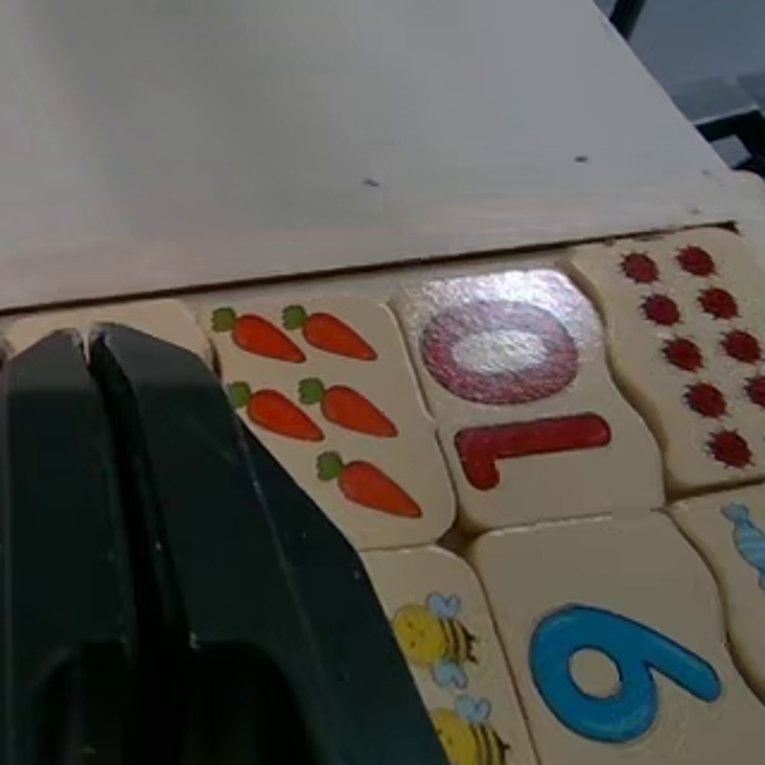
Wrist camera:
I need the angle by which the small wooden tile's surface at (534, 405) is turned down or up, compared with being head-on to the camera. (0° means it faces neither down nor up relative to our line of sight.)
up by 25°
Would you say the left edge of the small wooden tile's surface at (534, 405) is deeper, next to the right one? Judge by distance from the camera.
no
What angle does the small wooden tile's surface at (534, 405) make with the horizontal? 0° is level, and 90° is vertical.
1°
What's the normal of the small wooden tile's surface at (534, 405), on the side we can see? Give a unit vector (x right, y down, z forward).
[0.31, -0.40, -0.87]
